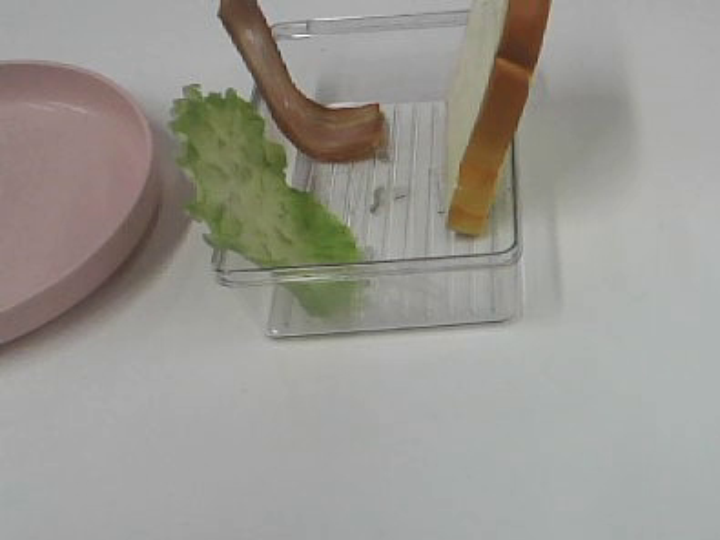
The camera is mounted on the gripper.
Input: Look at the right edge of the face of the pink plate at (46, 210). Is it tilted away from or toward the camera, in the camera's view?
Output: toward the camera
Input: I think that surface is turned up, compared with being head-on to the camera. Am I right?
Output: yes
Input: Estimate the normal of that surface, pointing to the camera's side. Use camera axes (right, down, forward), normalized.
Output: [-0.24, -0.67, -0.70]
